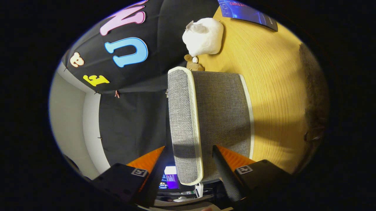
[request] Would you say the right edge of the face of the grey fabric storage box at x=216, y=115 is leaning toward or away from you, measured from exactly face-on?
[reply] Away.
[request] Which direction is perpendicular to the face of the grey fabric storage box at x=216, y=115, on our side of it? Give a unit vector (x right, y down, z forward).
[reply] [0.26, -0.18, -0.95]
